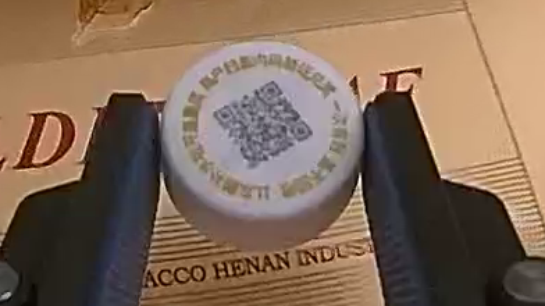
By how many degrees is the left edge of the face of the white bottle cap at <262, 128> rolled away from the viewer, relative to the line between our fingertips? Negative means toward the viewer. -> -1
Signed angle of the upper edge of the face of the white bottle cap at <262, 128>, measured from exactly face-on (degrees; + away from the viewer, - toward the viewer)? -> 25
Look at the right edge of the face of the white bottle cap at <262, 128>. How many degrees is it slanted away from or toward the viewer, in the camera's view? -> 2 deg away
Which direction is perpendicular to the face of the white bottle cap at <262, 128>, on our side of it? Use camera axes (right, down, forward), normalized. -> x=0.04, y=-0.39, z=-0.92
